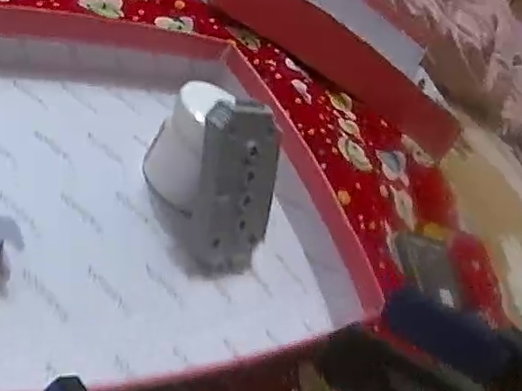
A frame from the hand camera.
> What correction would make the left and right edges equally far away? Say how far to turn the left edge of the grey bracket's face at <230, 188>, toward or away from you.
turn it away from me by 43 deg
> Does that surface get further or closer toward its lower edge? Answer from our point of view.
further
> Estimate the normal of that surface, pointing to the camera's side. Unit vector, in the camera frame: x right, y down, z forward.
(0.70, 0.28, -0.66)
